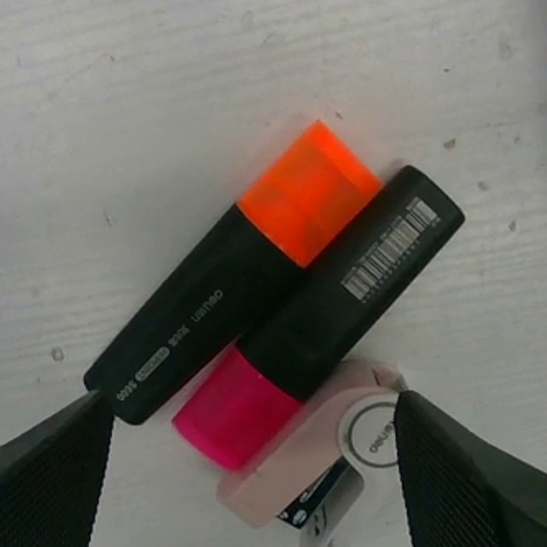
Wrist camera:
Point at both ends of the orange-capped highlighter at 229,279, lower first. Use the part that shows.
107,406 and 352,152
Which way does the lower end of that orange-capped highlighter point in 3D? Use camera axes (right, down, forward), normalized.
x=-0.69, y=0.70, z=0.17
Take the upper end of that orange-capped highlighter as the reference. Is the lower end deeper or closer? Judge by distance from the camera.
deeper
